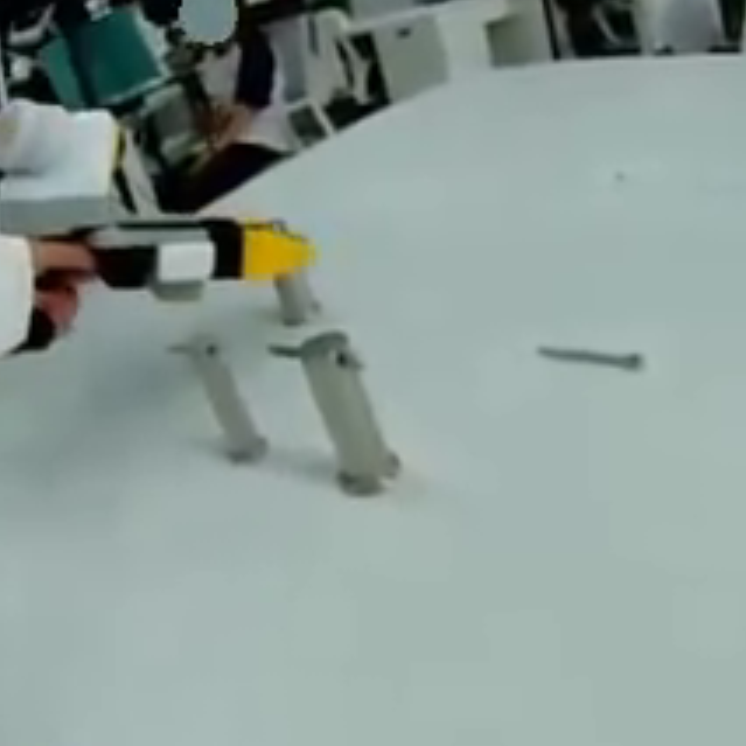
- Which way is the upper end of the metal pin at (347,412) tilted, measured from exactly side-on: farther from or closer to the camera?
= closer to the camera
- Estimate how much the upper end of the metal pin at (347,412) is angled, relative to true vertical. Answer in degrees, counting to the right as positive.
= 1
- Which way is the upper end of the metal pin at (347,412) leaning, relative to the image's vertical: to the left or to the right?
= to the left
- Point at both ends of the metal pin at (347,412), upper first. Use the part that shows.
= (319,332) and (377,493)
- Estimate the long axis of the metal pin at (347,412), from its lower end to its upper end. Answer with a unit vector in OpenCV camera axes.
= (-0.28, -0.84, -0.46)
